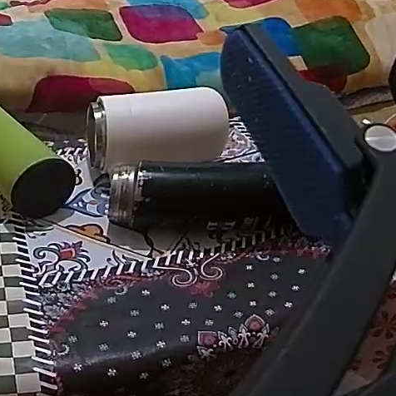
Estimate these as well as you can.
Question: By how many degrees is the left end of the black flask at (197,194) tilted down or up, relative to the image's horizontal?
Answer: 4° down

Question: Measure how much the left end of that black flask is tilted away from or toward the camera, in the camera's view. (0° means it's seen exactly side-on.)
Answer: 12° toward the camera

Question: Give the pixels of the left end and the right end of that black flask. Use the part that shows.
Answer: (102,197) and (291,184)

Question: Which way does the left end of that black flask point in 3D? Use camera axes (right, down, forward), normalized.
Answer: (-0.98, 0.02, -0.20)

